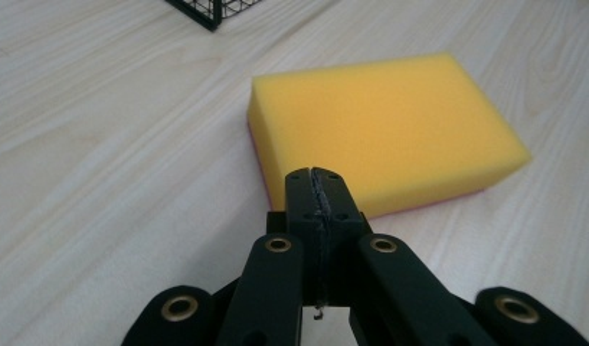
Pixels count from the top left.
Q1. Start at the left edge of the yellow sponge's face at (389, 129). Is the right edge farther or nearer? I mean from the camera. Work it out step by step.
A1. Normal (right, down, forward): x=0.13, y=-0.46, z=-0.88
Result: farther

